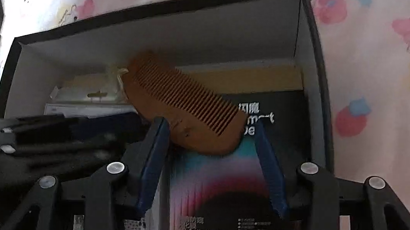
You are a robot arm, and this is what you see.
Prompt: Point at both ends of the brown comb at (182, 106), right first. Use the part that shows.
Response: (238, 145) and (127, 65)

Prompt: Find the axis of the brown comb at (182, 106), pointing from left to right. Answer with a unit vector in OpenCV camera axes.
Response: (0.77, 0.53, -0.34)

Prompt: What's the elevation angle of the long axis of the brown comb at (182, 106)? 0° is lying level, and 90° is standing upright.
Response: 1°.

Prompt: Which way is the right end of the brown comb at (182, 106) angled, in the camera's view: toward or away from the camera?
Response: Toward.

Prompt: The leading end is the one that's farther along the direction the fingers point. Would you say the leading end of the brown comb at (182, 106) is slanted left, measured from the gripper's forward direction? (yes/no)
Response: Yes.

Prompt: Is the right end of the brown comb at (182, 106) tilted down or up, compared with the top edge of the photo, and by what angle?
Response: Down by 36°.

